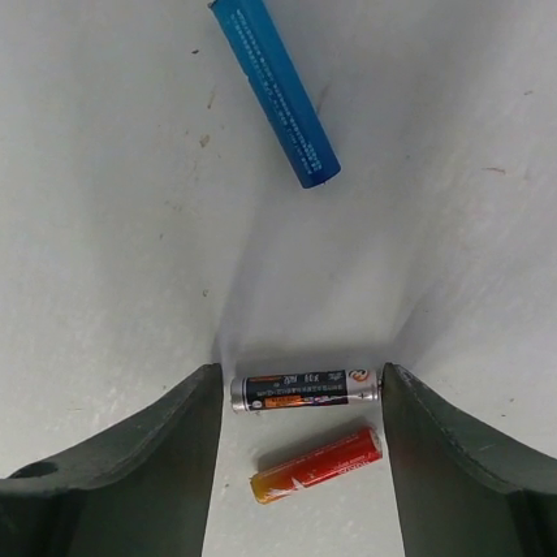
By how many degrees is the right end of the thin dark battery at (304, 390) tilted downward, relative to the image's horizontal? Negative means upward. -4
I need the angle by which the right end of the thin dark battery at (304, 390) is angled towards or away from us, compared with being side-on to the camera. towards us by 1°
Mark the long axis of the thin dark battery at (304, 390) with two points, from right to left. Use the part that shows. (378, 385) and (230, 395)
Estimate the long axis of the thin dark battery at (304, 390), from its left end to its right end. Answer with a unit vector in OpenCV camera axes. x=1.00, y=-0.07, z=-0.04
